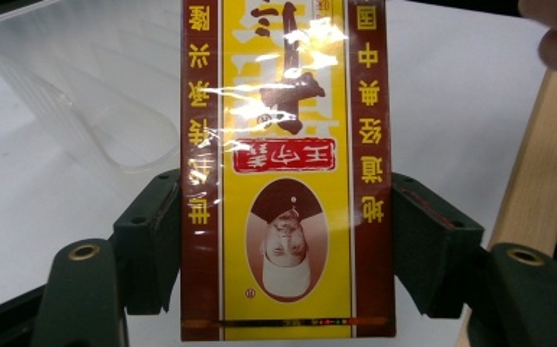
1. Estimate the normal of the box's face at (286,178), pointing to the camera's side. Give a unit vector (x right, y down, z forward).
(0.11, -0.02, -0.99)
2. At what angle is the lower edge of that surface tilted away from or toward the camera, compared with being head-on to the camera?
0 degrees
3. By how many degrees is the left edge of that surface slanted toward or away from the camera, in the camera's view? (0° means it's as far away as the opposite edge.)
8 degrees toward
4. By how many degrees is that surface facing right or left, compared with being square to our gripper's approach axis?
1 degree right
